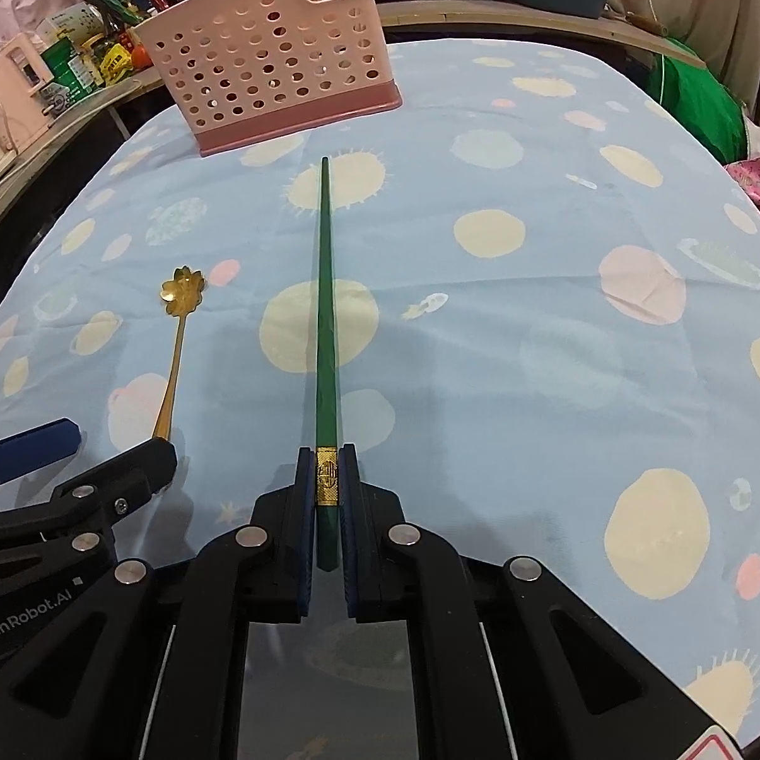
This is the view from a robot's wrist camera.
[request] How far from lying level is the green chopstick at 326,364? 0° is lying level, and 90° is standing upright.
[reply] 5°.
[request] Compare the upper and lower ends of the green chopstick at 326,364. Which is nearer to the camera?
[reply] Lower.
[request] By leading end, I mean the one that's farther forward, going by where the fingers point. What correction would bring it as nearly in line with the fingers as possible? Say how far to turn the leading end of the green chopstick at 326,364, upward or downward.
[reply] Turn it down by 38°.
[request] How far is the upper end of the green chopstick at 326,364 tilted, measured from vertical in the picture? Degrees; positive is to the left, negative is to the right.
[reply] 1
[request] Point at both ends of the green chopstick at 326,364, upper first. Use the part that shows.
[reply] 324,157 and 329,571
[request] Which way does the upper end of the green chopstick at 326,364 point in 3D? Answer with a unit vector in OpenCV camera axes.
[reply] x=-0.09, y=-0.83, z=0.56
